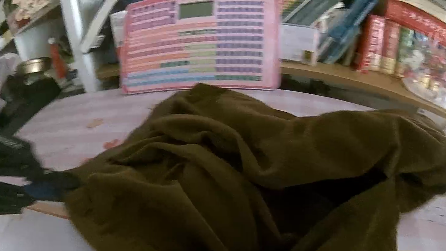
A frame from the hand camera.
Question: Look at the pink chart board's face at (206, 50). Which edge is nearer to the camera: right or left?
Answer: Right

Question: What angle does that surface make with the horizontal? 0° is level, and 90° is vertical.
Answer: 63 deg

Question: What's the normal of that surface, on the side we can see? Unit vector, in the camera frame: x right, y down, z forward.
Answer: x=-0.15, y=0.13, z=-0.98

